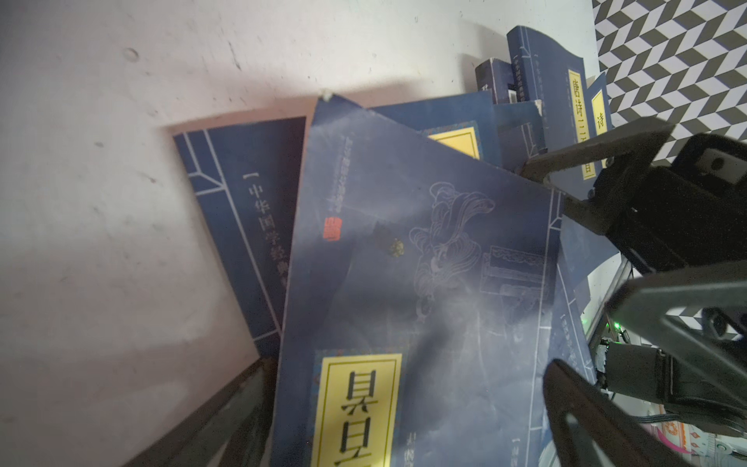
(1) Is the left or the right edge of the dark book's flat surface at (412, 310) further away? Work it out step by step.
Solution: Normal (right, down, forward): [0.39, -0.02, -0.92]
Result: Right
